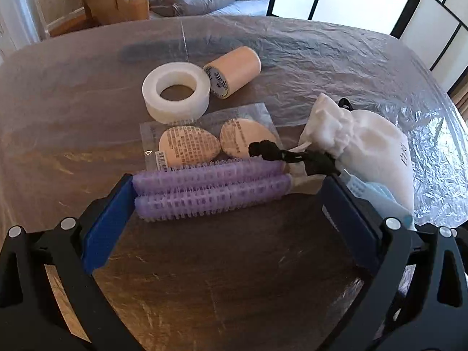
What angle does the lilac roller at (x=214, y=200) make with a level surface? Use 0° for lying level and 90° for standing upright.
1°
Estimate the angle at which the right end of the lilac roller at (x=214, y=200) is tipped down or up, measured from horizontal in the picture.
up by 10°
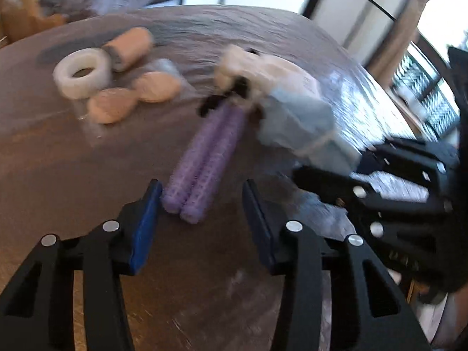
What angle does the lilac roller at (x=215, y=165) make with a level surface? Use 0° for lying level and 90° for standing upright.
0°
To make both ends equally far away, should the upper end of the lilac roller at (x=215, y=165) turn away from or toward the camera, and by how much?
turn it toward the camera by 31°
